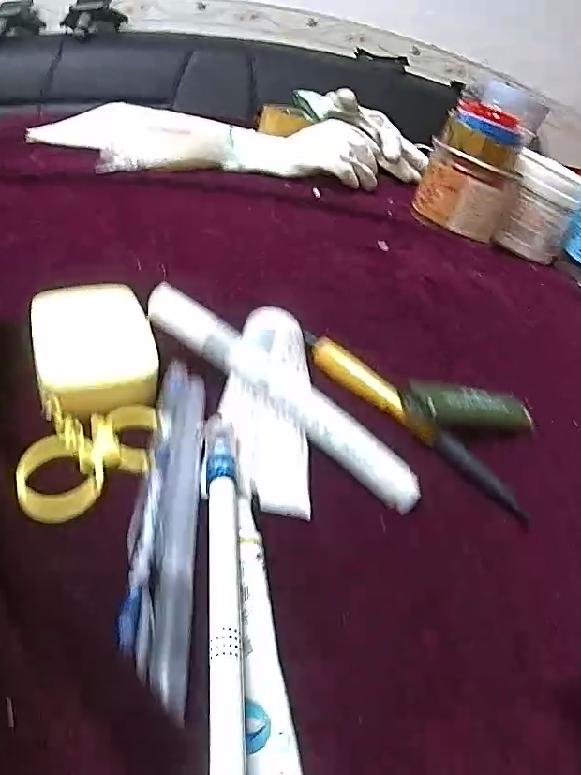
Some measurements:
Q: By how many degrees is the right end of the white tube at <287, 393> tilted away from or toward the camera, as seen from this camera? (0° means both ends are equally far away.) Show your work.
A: Ends: right <416, 503>; left <150, 295>
Axis, left to right (right, down, forward): [0.76, 0.61, -0.21]
Result: 13 degrees toward
